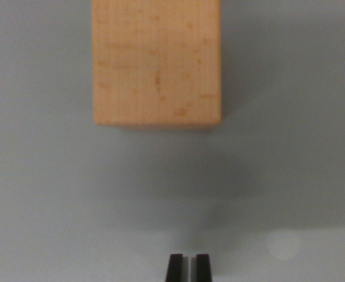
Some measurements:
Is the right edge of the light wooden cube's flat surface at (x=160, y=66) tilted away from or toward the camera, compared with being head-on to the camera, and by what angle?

toward by 4°

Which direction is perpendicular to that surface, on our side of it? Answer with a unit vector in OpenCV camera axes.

(-0.04, 0.00, -1.00)

